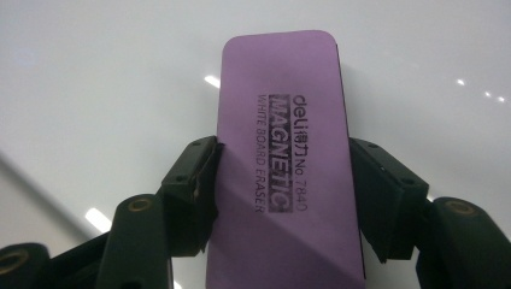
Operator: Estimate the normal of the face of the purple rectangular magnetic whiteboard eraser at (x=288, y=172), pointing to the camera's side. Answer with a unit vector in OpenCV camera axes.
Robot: [-0.12, -0.33, -0.94]
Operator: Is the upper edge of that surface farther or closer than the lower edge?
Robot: farther
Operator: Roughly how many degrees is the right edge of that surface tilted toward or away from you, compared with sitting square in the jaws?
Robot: toward by 7°
